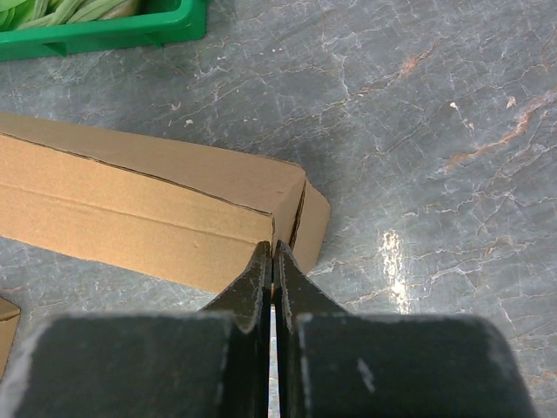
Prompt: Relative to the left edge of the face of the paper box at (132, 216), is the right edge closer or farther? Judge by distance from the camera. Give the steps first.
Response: Normal (right, down, forward): (-0.22, 0.19, -0.96)
Result: Closer.

